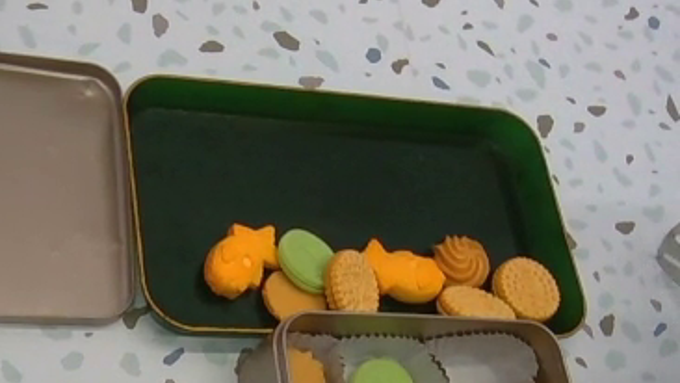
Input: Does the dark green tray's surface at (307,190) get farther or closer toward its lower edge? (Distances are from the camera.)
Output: closer
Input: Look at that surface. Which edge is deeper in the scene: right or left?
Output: right
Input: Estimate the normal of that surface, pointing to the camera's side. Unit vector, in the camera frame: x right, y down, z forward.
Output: (0.46, -0.55, -0.69)
